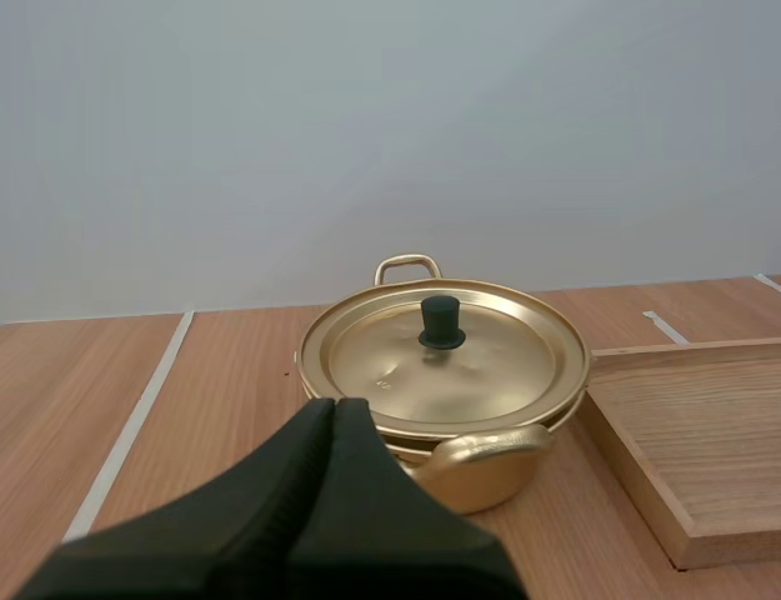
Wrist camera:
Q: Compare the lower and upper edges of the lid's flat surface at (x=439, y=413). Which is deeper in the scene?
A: the upper edge
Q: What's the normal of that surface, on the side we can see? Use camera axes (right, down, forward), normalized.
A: [-0.03, -0.89, -0.46]
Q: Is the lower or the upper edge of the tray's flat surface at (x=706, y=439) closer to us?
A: the lower edge
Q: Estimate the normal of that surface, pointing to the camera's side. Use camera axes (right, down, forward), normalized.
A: [-0.02, -0.88, -0.47]
